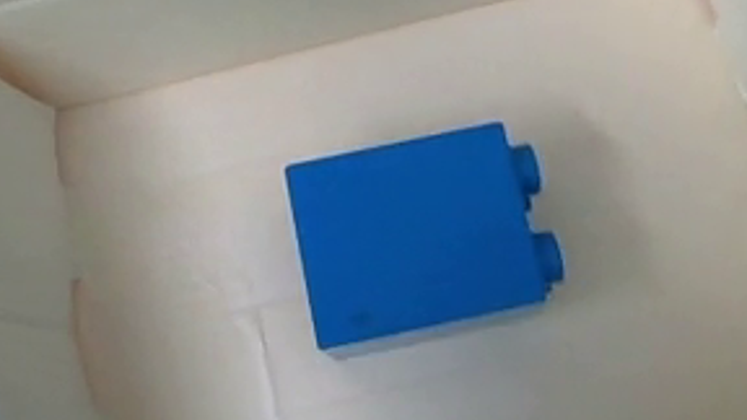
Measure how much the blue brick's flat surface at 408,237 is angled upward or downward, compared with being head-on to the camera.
8 degrees up
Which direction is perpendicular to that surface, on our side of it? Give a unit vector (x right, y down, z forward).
[-0.04, -0.16, -0.99]
